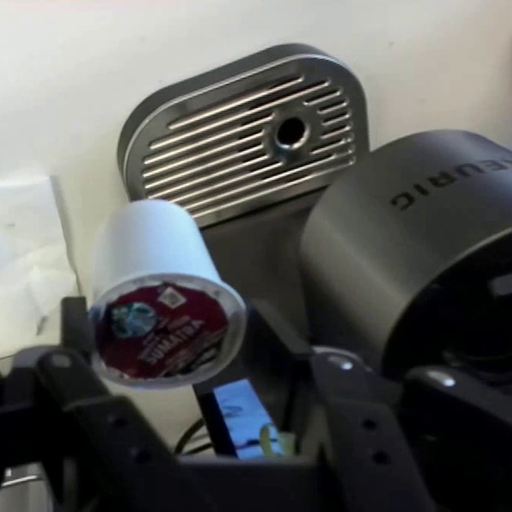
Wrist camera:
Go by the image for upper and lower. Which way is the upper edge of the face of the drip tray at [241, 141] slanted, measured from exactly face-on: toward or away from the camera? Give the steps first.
Normal (right, down, forward): [0.33, 0.51, -0.79]
Result: Toward the camera
